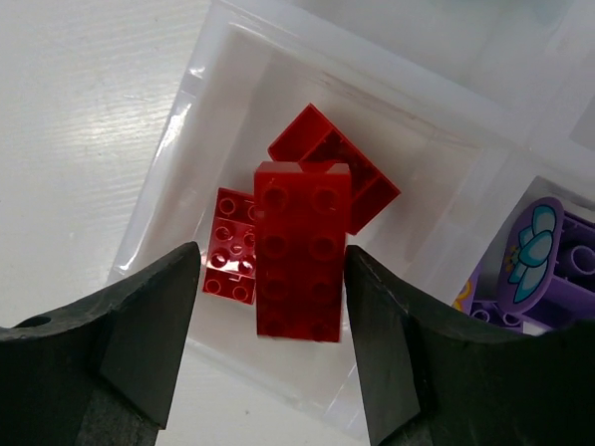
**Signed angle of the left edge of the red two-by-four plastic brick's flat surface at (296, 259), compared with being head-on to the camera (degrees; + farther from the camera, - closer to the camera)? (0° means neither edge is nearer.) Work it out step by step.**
Normal (right, down, forward): x=-0.04, y=0.30, z=-0.95
Result: 3

